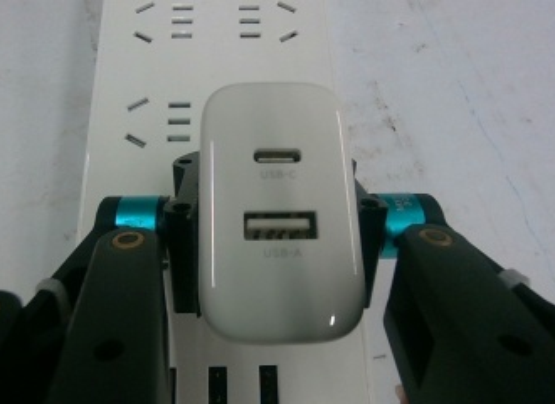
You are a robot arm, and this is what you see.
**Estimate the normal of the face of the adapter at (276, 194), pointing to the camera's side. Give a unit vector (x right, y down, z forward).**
x=0.12, y=-0.30, z=-0.95

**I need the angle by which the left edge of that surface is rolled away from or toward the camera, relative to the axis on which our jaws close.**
0°.

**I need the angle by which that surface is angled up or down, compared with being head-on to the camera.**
Up by 19°.

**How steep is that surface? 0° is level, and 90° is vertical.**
1°.

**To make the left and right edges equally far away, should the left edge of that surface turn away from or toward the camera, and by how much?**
Turn it away from the camera by 7°.

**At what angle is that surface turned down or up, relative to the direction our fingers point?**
Up by 36°.

